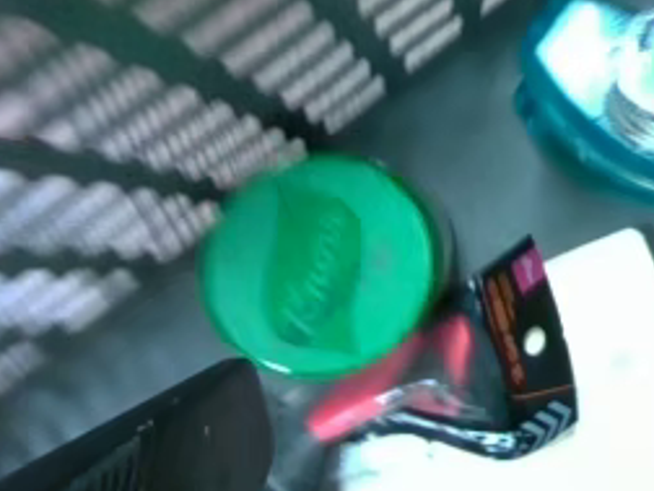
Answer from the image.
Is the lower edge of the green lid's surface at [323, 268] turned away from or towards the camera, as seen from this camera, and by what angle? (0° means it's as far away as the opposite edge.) away by 3°
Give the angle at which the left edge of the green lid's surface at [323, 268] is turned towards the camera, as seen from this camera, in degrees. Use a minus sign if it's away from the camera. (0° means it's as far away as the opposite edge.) -13
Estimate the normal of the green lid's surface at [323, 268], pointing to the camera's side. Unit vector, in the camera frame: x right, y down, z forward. [-0.22, 0.03, -0.97]
